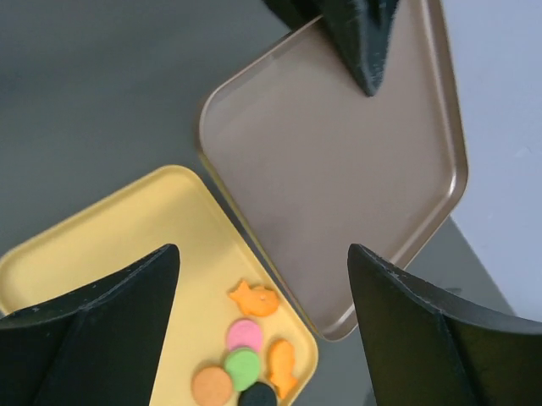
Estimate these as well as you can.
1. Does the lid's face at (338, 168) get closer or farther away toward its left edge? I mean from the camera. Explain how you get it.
Normal (right, down, forward): [0.55, 0.21, -0.81]
Result: closer
